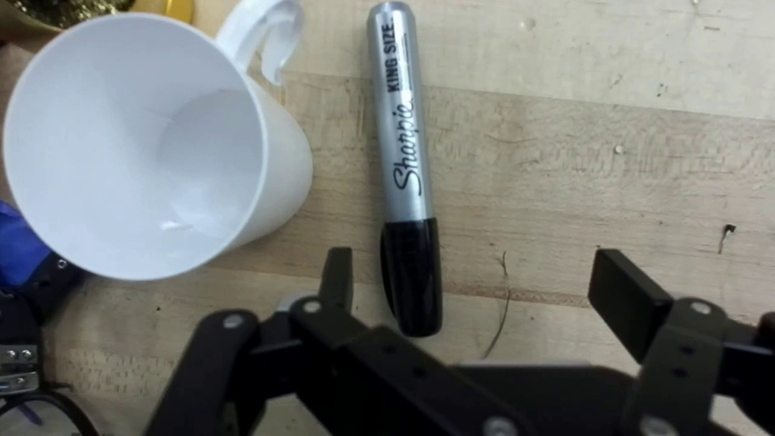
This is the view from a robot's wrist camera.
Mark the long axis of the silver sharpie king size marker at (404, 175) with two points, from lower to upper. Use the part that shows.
(415, 336) and (392, 1)

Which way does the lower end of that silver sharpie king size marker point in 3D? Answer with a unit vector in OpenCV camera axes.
(0.07, 1.00, 0.06)

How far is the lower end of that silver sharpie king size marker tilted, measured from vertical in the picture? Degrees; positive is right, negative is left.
4

